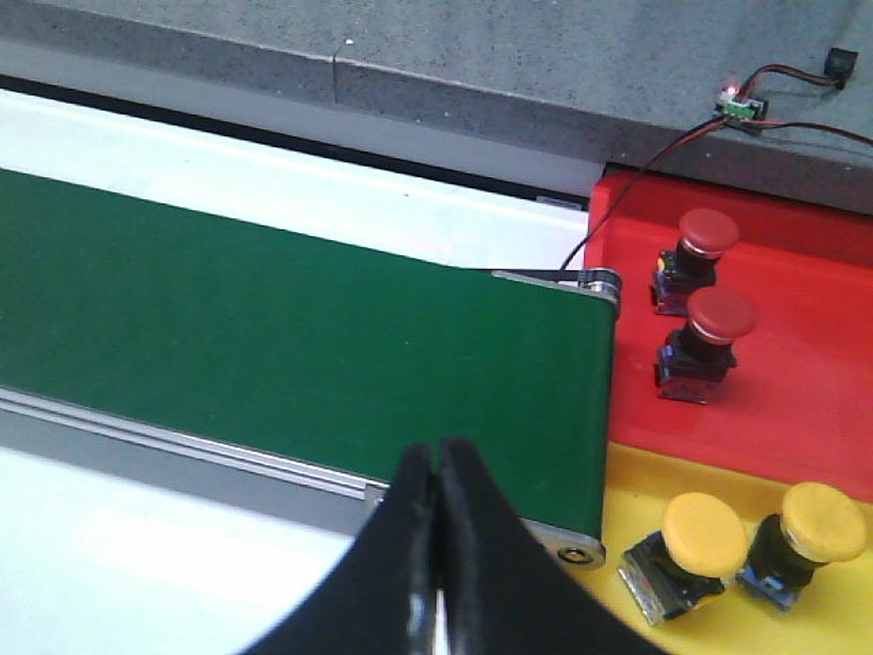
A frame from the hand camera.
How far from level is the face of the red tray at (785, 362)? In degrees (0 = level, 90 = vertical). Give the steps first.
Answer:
Normal (right, down, forward): x=0.07, y=-0.64, z=-0.77
Up: x=0.06, y=-0.58, z=-0.81
Result: 4°
